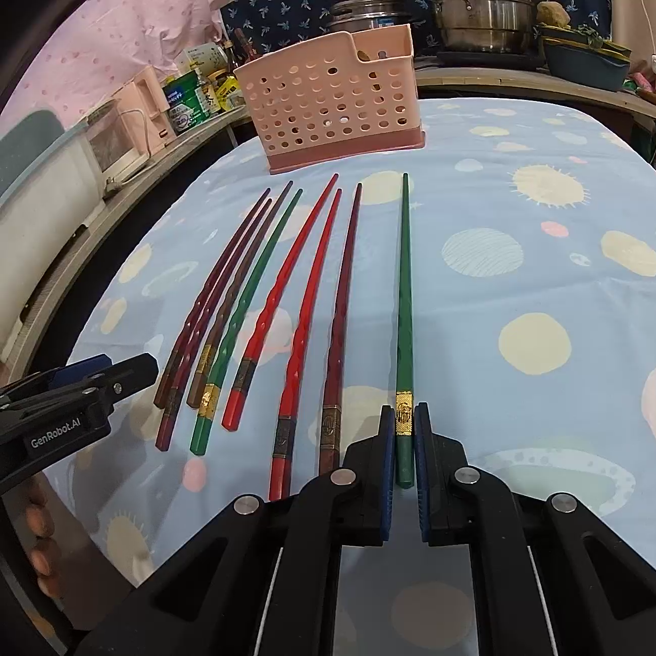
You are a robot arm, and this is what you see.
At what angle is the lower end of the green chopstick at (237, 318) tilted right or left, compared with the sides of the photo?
22 deg left.
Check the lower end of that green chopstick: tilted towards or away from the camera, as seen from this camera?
Towards.
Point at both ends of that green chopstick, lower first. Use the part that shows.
(196, 455) and (301, 189)
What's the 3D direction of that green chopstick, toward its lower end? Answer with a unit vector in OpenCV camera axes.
(-0.18, 0.81, -0.56)
